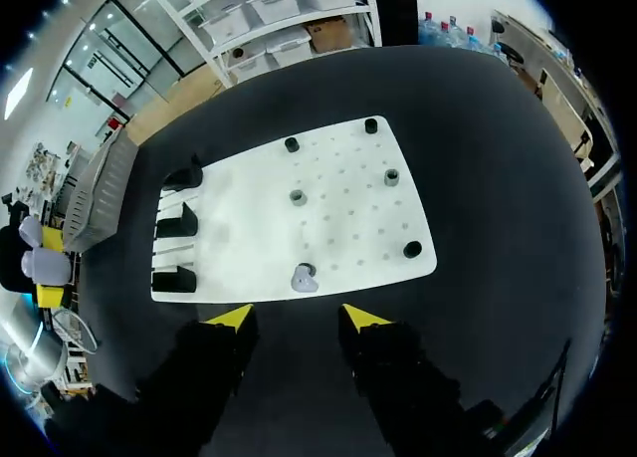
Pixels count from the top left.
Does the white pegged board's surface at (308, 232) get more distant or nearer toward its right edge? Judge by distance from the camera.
Nearer.

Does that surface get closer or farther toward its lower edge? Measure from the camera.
Closer.

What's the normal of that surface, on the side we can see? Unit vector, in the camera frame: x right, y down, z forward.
x=-0.21, y=-0.29, z=-0.93

